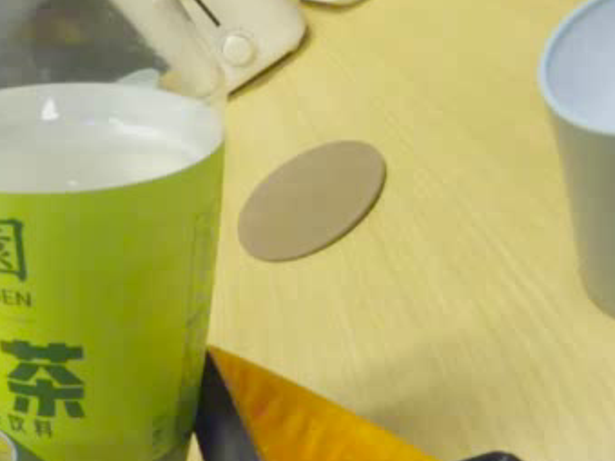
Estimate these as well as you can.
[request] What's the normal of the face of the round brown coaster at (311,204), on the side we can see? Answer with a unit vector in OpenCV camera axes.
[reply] x=-0.50, y=-0.68, z=-0.54
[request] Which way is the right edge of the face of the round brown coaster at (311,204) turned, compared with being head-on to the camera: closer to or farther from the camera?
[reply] closer
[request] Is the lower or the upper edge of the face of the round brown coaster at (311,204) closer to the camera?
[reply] lower
